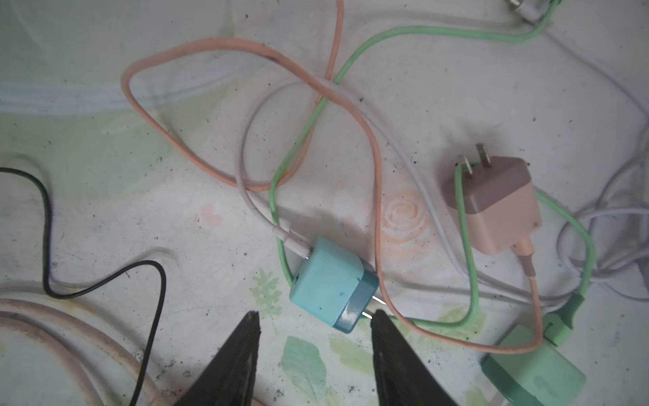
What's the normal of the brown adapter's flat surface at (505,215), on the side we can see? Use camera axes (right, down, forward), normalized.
x=0.13, y=0.25, z=-0.96

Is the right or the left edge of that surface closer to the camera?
left

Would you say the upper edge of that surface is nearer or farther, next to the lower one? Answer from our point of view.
nearer

